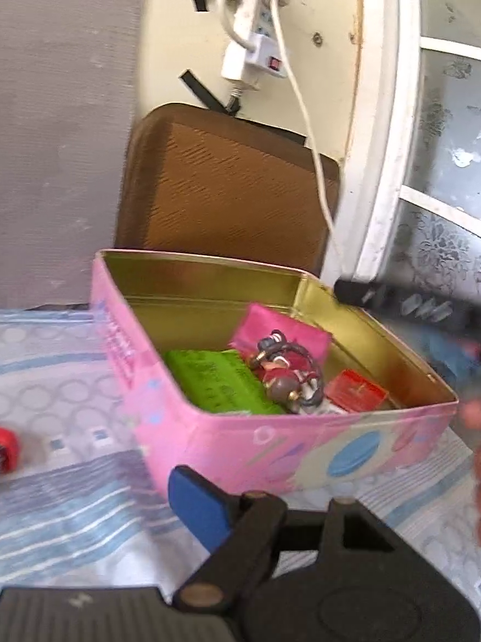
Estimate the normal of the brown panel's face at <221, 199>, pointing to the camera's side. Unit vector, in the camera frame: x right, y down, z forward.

x=0.55, y=0.48, z=-0.68

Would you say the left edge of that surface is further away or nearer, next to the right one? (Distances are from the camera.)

nearer

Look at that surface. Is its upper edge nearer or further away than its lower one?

nearer

